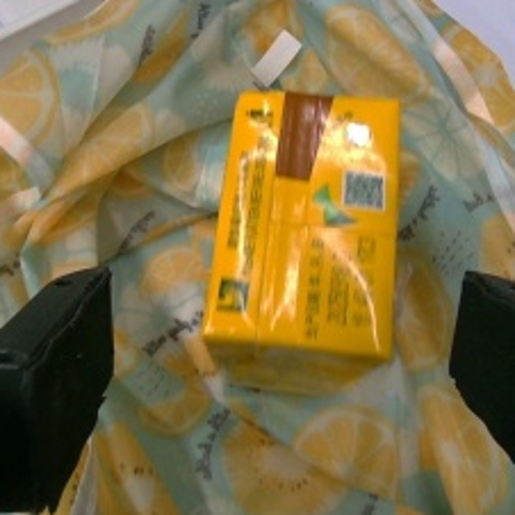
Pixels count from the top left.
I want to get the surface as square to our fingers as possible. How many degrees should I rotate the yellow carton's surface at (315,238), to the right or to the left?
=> Turn it 2 degrees right
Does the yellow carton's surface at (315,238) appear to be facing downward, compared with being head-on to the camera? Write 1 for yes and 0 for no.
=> 0
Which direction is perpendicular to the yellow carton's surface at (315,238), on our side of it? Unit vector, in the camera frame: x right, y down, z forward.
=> [0.02, -0.24, -0.97]
